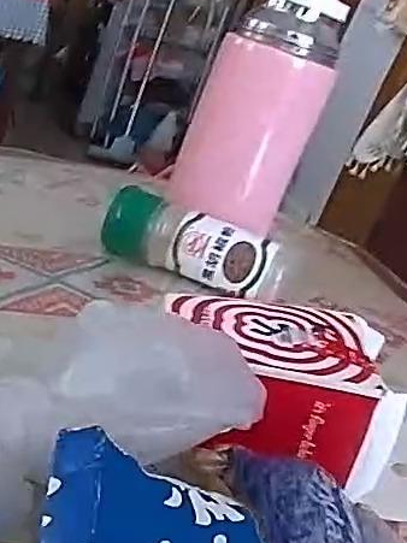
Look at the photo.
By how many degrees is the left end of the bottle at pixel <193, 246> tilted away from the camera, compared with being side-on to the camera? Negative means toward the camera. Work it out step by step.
Ends: left <105, 216>; right <280, 279>
Axis, right to left (right, down, forward): [-0.92, -0.36, 0.14]
Result: 10

